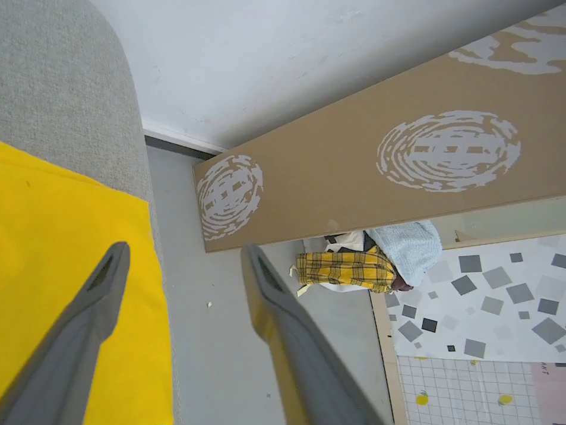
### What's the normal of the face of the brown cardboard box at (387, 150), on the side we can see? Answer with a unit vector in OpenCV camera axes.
x=-0.50, y=-0.01, z=-0.87

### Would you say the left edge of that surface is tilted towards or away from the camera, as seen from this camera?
away

